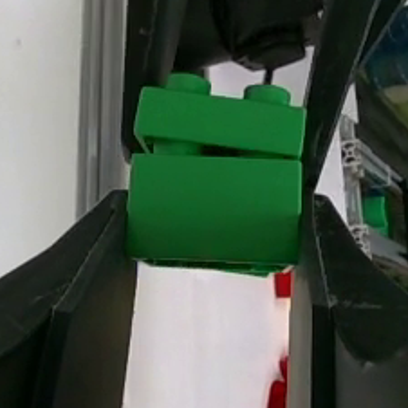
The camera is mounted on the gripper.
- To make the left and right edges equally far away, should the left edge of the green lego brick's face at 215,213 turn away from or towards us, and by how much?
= 0°
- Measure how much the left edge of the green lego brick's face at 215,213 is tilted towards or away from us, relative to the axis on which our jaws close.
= 1° towards
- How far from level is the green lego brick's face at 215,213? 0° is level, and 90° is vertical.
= 62°
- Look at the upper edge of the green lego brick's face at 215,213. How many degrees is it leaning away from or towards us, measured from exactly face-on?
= 4° away
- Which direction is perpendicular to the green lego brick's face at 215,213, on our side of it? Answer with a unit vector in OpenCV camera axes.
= (-0.02, -0.09, -1.00)
